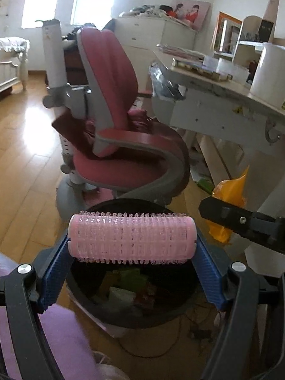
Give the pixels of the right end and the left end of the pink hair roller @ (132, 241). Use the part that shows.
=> (197, 237) and (67, 240)
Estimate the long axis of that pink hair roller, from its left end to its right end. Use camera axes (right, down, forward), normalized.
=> x=0.99, y=-0.01, z=0.12
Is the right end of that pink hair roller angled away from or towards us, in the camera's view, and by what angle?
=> 4° away.
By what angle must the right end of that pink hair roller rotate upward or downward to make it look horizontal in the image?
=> Turn it 1° down.
